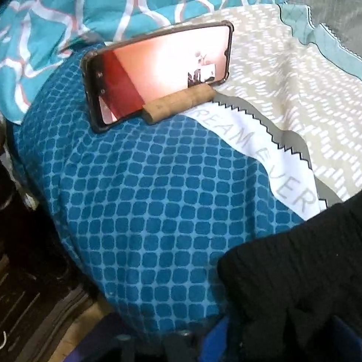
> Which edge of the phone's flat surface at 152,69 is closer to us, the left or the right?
Left
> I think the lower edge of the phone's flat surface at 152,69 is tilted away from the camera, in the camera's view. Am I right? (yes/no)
Yes
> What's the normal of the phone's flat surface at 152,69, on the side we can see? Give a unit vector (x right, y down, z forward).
(0.63, 0.44, -0.64)
